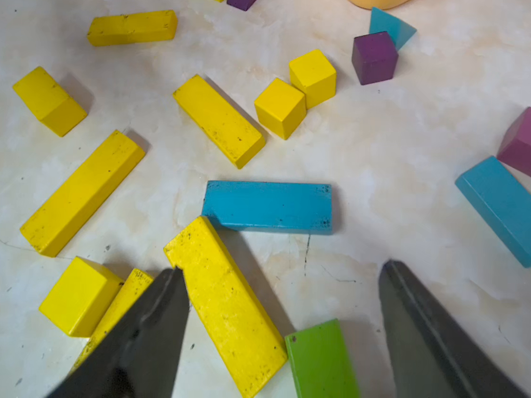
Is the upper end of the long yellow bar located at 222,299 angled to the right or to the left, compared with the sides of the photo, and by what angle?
28° to the left
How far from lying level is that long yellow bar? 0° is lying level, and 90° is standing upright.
7°
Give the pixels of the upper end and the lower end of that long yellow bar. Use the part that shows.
183,227 and 267,382
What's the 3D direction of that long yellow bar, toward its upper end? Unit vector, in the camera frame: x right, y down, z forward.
[-0.59, -0.78, 0.22]
